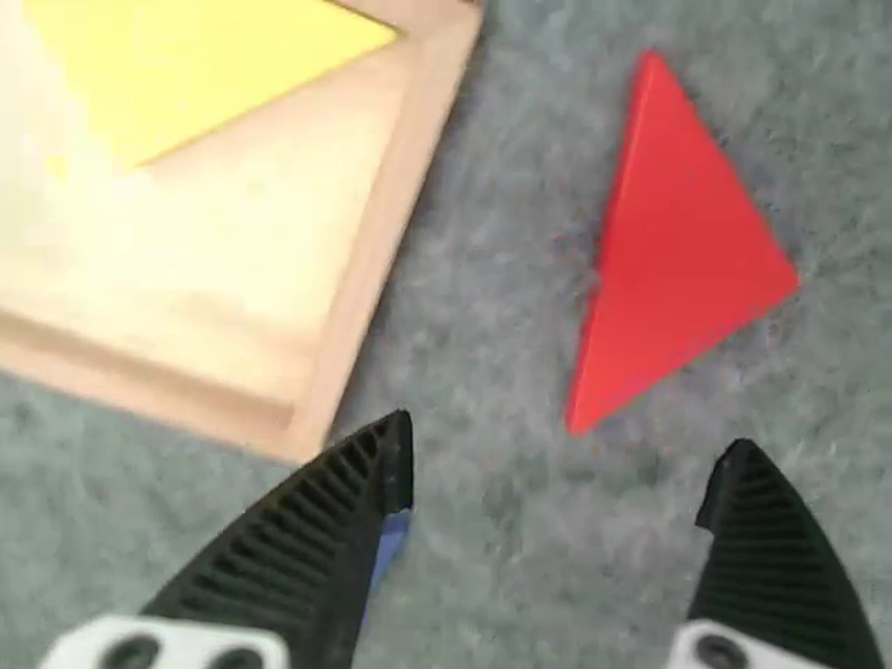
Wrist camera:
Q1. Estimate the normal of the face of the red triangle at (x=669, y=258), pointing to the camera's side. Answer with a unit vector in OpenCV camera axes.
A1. (-0.02, 0.39, -0.92)

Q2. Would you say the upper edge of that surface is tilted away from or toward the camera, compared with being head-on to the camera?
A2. toward the camera

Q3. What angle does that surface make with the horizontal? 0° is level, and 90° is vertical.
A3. 2°

